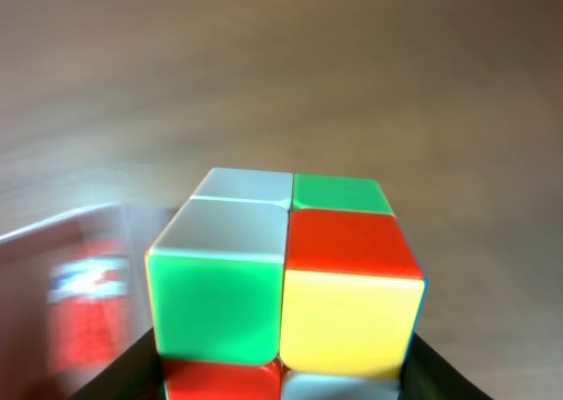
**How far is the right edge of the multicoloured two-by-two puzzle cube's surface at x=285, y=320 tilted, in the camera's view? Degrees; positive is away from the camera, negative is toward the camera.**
-5

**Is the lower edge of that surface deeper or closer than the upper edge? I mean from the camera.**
deeper

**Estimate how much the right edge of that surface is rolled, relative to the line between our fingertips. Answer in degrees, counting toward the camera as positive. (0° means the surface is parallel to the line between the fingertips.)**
3

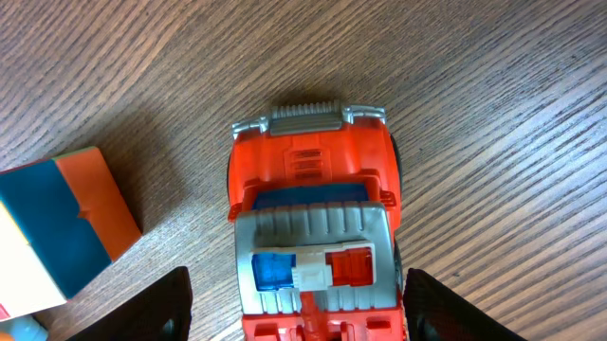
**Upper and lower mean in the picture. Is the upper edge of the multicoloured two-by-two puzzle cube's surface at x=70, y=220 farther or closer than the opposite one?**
farther

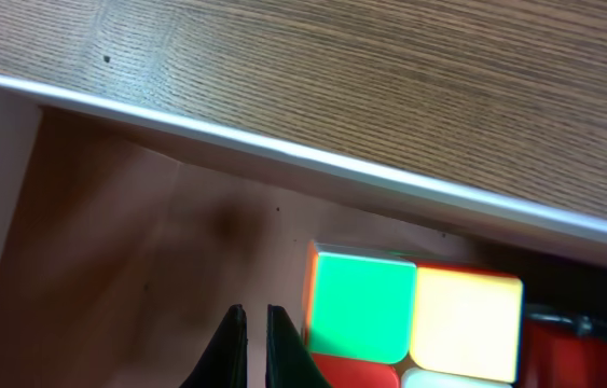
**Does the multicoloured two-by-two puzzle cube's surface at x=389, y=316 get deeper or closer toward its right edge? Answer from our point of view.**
deeper

